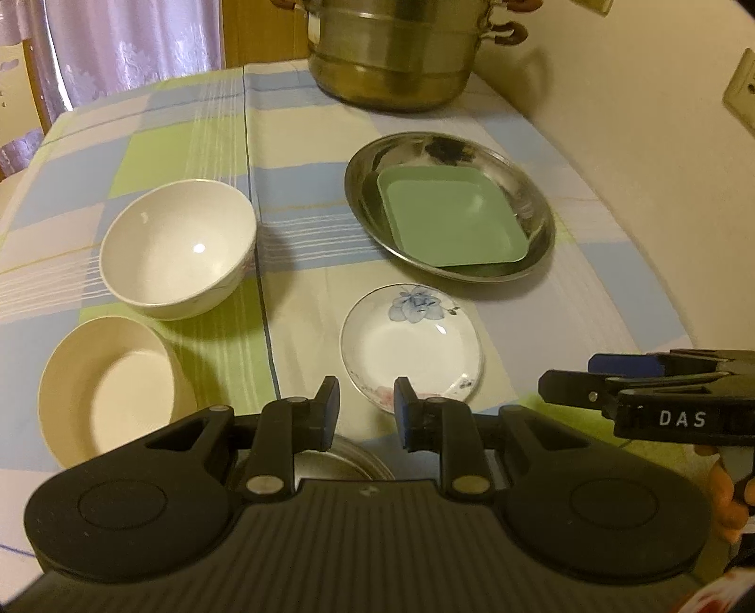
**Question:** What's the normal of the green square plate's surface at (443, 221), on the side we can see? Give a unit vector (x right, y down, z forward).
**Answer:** (0.12, -0.50, -0.86)

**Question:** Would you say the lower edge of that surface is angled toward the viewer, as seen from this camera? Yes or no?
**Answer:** yes

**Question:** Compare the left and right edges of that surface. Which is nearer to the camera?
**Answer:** left

